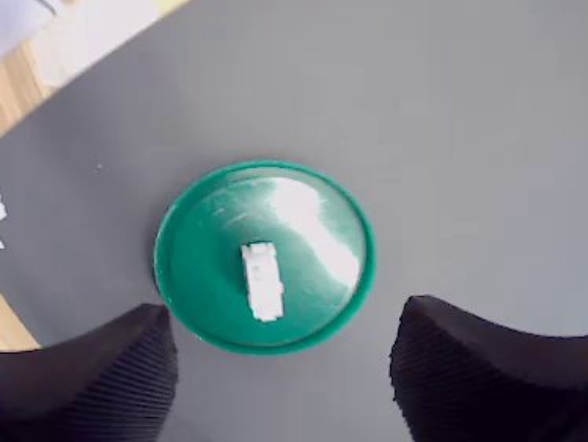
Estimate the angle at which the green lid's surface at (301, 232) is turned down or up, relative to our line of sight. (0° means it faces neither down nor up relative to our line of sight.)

13° down

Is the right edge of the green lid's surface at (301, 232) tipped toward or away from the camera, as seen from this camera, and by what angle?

7° away from the camera

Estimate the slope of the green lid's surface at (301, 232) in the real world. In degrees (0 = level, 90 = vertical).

0°

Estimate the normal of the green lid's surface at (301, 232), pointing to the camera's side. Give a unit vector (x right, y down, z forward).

x=0.11, y=0.20, z=-0.97

